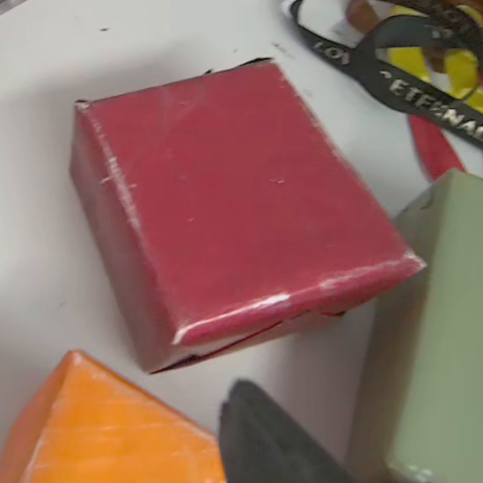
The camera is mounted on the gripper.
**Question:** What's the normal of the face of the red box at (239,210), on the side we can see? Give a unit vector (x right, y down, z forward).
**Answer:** [0.37, -0.40, -0.84]

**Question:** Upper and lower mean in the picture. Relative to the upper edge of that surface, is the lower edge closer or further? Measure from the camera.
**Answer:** Closer

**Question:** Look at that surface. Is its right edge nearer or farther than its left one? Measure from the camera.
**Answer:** Farther

